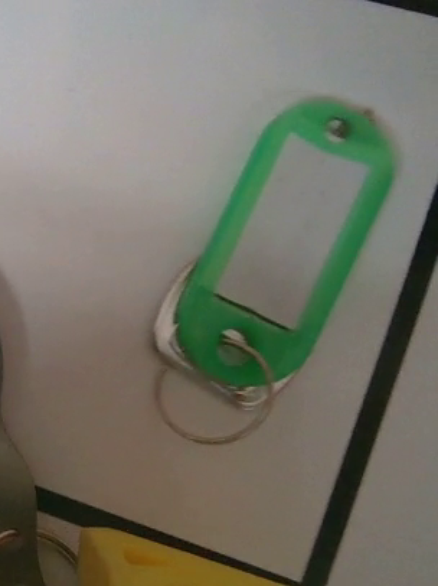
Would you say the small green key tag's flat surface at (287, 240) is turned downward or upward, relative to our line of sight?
upward
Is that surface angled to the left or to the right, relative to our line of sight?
to the right
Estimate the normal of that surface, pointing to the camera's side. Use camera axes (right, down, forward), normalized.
(0.27, -0.16, -0.95)
